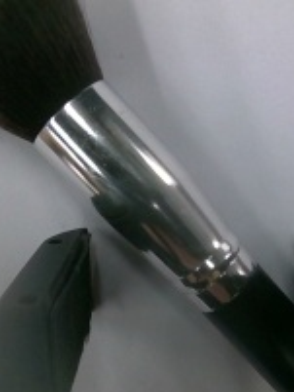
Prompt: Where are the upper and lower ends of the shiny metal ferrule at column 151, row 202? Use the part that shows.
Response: column 66, row 104 and column 232, row 297

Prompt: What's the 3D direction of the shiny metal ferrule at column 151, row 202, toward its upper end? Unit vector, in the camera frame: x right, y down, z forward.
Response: [-0.65, -0.76, -0.10]

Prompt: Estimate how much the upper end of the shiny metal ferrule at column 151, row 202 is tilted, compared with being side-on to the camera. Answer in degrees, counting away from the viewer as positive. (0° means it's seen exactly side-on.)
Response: -7

